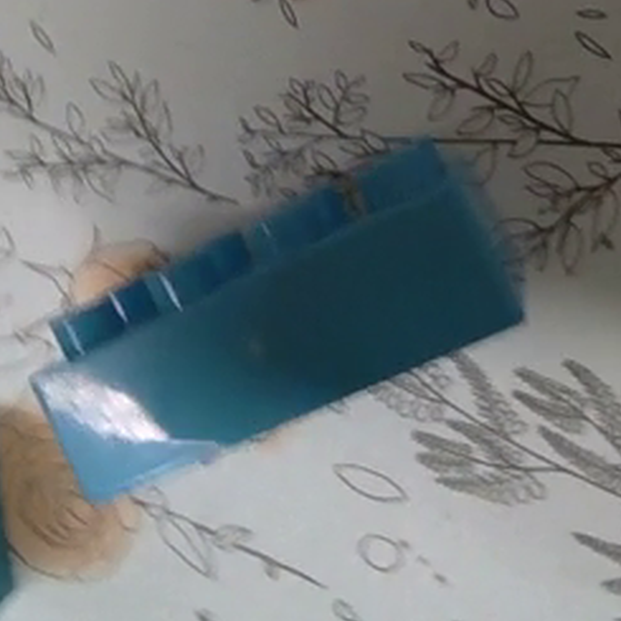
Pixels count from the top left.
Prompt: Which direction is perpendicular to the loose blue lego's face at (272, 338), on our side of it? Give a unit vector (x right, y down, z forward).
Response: x=-0.18, y=0.27, z=-0.95

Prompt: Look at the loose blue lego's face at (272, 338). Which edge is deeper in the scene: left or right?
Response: Left.

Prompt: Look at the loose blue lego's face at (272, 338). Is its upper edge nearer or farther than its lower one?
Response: Nearer.

